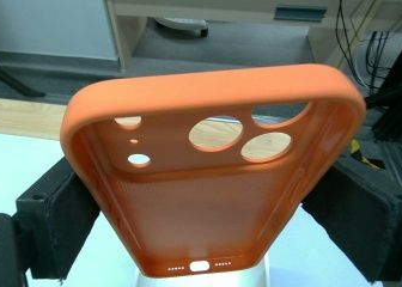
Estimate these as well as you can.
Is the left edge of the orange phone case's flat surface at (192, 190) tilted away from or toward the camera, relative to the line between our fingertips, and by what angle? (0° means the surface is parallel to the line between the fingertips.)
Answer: toward by 3 degrees
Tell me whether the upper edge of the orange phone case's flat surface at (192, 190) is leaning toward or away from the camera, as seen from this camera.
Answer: toward
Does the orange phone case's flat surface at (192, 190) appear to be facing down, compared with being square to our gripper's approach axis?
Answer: yep
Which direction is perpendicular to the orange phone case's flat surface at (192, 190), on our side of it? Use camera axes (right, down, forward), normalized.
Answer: x=0.11, y=0.74, z=-0.66
